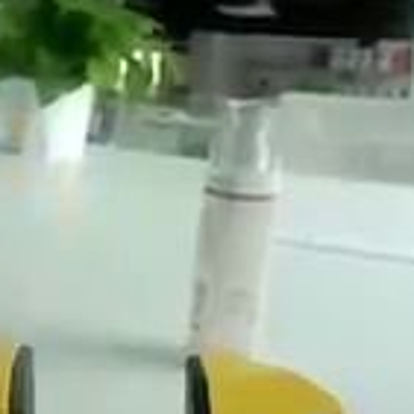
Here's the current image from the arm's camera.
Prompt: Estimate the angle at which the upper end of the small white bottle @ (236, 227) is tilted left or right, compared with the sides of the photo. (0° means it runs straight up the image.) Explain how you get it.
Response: Ends: upper (250, 99); lower (219, 354)
Result: Right by 7°

